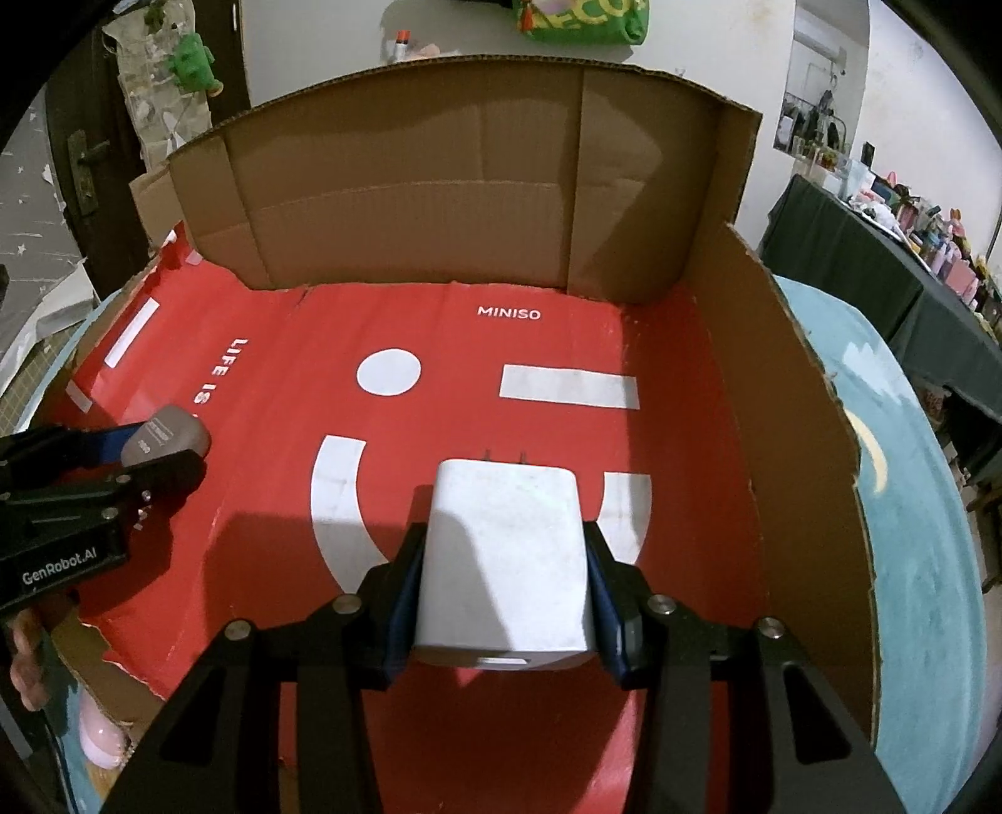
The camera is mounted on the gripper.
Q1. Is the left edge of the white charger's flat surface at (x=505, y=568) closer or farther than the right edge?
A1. closer

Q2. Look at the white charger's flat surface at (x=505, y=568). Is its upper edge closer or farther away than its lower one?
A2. farther away

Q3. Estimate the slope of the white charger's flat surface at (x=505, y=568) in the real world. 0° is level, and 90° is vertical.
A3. 11 degrees

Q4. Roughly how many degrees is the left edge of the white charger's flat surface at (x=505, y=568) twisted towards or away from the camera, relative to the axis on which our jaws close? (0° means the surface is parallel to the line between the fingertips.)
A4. towards by 7 degrees

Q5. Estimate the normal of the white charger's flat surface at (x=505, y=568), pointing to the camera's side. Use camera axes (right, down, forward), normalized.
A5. x=0.13, y=-0.76, z=-0.64

